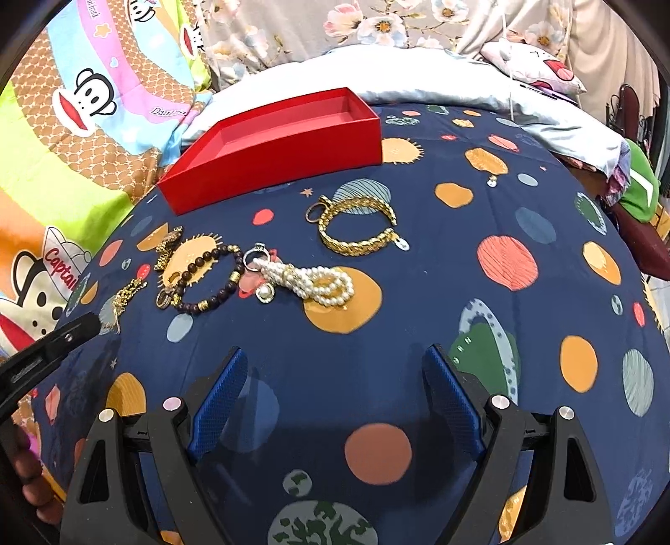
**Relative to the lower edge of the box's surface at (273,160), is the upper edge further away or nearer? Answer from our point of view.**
Nearer.

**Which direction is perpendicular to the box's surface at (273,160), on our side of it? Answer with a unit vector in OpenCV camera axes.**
[0.09, 0.77, -0.63]

